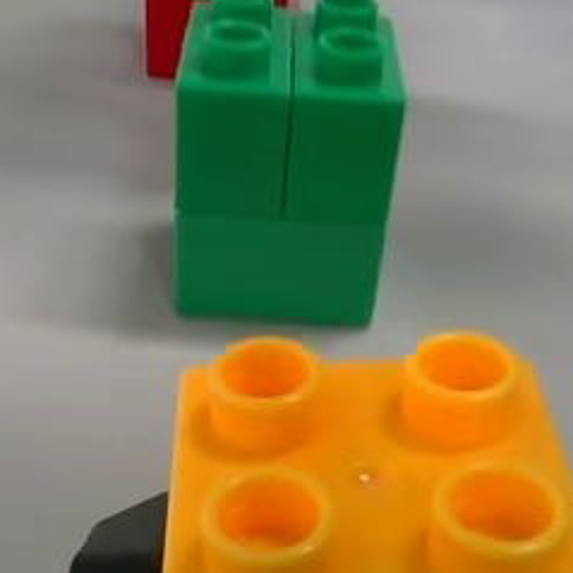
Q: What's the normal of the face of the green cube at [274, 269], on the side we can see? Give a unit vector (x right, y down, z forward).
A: (0.02, 0.53, -0.85)
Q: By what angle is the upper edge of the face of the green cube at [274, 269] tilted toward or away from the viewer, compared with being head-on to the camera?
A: toward by 31 degrees
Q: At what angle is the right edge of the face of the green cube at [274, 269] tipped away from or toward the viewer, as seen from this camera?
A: 0 degrees
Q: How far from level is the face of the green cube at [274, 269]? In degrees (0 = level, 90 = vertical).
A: 88 degrees
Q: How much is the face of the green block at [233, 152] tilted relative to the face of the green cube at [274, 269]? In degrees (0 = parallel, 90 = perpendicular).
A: 3 degrees
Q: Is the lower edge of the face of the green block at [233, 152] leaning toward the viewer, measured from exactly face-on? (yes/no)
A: no
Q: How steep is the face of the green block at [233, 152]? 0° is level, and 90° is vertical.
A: 85 degrees
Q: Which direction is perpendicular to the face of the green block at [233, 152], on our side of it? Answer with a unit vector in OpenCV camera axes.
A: (0.02, 0.48, -0.88)
